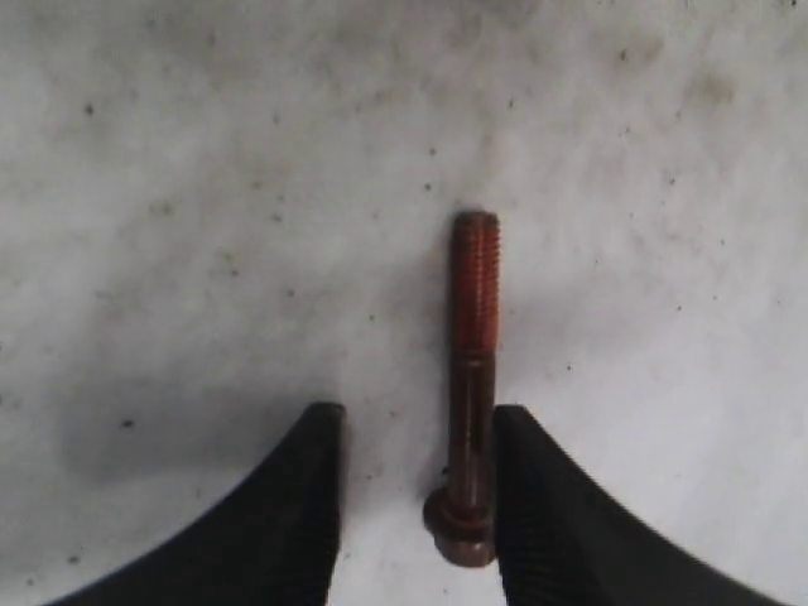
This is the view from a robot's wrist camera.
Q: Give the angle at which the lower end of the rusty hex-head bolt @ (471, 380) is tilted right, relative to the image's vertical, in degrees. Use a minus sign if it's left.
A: -3
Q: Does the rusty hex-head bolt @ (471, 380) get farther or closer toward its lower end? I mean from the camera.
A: farther
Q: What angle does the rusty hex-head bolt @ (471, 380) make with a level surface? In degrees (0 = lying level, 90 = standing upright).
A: 4 degrees
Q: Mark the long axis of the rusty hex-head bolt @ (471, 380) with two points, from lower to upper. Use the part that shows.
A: (463, 566) and (479, 212)
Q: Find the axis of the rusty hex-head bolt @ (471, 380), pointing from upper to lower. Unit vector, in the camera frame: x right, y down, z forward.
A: x=-0.02, y=0.96, z=0.28
